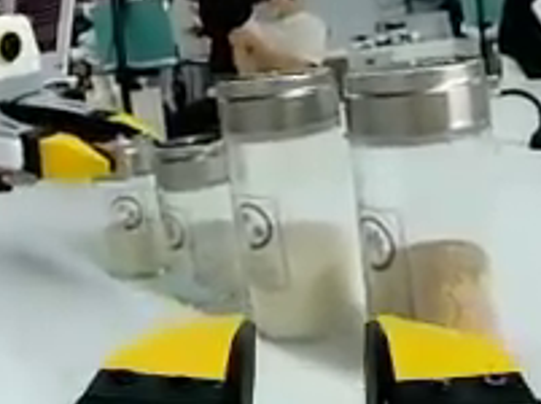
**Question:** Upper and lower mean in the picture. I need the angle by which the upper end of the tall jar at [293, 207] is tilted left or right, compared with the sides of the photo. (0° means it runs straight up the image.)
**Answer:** 6 deg left.

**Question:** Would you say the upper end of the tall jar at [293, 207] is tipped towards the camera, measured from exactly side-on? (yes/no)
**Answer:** Yes.

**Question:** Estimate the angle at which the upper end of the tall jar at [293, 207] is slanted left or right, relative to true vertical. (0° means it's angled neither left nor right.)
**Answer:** 2 deg right.

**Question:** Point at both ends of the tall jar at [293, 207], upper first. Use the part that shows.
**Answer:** [280, 75] and [307, 339]

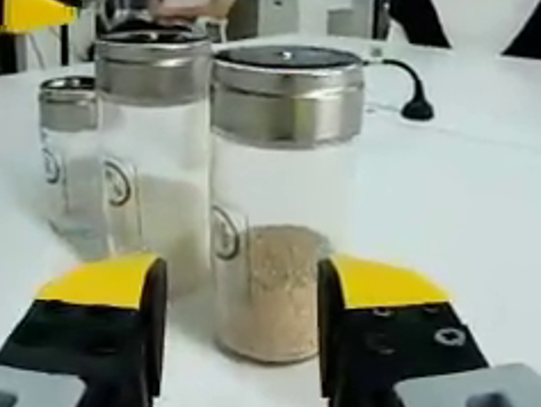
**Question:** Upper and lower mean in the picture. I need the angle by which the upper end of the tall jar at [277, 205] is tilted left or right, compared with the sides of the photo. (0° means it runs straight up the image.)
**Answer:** 6 deg right.

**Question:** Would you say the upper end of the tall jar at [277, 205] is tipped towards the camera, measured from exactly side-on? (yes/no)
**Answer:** Yes.

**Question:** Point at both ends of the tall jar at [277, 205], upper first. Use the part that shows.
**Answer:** [293, 46] and [257, 361]

